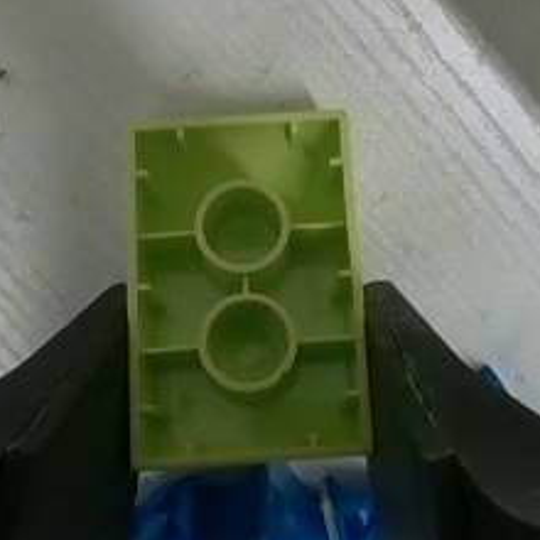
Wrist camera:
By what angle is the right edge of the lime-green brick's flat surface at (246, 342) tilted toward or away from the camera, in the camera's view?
1° toward
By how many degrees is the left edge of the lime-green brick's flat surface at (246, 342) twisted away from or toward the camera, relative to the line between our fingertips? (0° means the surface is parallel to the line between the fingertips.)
2° toward
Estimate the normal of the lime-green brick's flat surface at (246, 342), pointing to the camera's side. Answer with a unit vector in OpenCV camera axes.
x=0.00, y=-0.10, z=-1.00
